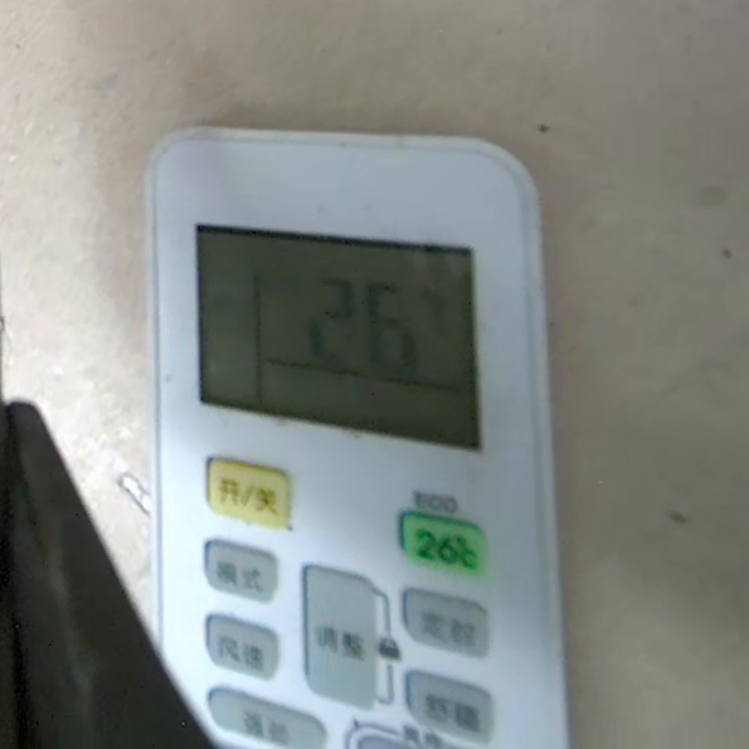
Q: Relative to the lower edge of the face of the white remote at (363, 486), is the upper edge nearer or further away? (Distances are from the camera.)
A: Nearer
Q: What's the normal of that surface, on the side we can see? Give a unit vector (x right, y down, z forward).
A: (0.01, 0.25, -0.97)
